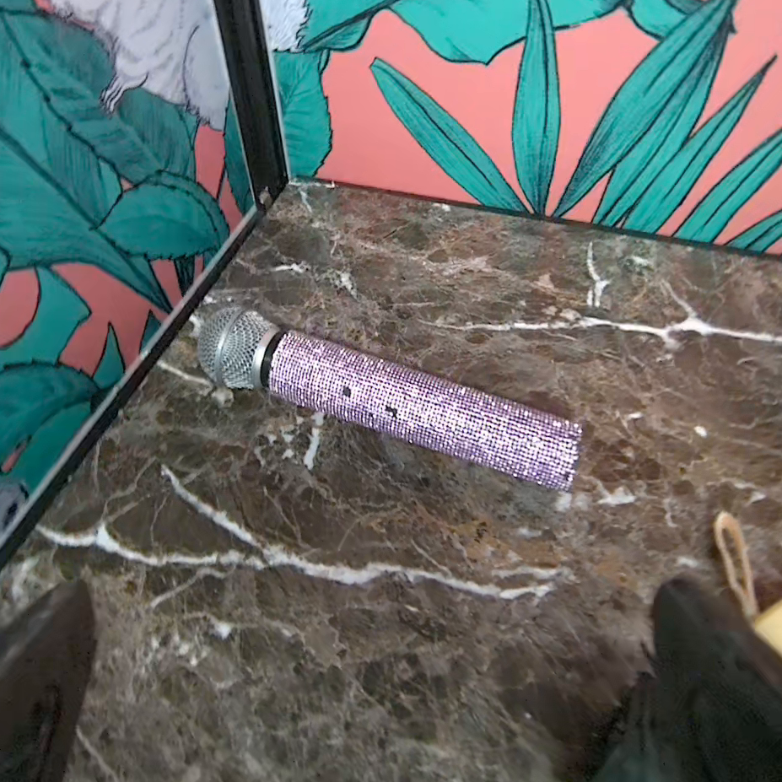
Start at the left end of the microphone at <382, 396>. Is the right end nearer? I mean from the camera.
Yes

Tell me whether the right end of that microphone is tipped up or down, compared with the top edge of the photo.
Down

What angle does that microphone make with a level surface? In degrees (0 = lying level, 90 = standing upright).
3°

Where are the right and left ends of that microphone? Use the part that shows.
<576, 463> and <198, 333>

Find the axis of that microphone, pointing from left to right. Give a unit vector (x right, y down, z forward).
[0.94, 0.29, -0.19]

